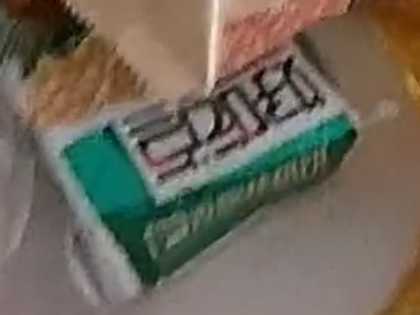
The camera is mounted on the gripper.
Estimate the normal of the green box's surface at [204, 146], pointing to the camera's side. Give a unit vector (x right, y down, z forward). x=0.03, y=-0.48, z=-0.88
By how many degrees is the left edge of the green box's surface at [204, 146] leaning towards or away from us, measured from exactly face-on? 1° towards.
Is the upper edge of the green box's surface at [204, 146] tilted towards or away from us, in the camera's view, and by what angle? 29° away.
